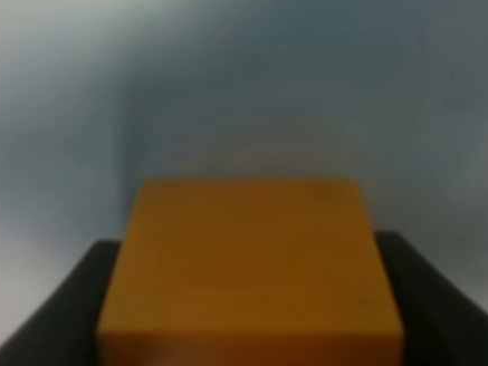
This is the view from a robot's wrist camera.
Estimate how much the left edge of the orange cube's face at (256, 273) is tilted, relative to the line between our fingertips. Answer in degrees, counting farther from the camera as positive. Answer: 3
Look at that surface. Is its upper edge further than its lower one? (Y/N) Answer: Y
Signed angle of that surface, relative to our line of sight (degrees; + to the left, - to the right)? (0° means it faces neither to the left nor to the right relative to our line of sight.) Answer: 0
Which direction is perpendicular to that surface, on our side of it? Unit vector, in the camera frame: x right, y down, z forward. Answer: x=-0.01, y=-0.83, z=-0.55
